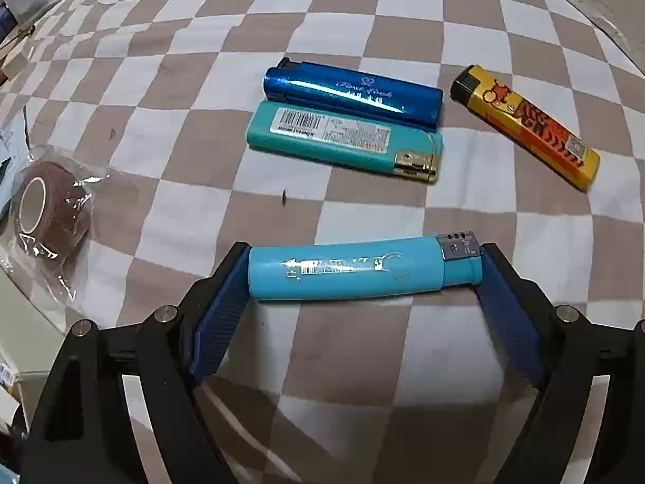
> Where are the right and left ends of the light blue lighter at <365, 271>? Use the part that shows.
<480, 255> and <248, 277>
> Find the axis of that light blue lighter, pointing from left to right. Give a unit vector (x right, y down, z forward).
[0.99, -0.08, -0.11]
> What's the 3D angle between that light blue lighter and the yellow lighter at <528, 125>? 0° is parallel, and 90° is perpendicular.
48 degrees.
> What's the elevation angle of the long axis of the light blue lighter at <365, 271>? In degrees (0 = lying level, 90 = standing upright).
0 degrees.
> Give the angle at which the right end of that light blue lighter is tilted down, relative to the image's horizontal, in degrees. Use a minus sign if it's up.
-5
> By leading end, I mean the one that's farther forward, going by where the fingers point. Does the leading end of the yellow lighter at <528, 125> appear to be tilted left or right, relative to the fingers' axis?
Left.
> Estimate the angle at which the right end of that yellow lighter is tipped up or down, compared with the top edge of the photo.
38 degrees down.
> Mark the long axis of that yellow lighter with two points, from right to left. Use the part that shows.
<593, 180> and <458, 75>
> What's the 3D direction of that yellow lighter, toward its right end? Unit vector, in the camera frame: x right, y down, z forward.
[0.70, 0.67, -0.24]
